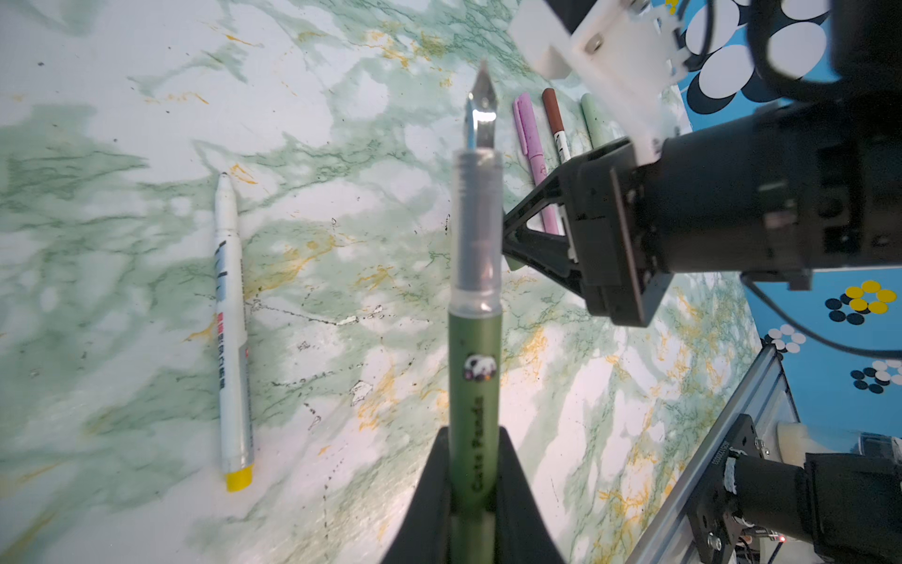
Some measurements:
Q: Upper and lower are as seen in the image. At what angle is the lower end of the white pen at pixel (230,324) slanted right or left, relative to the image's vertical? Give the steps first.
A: Ends: lower (238,490); upper (222,172)
Result: 3 degrees right
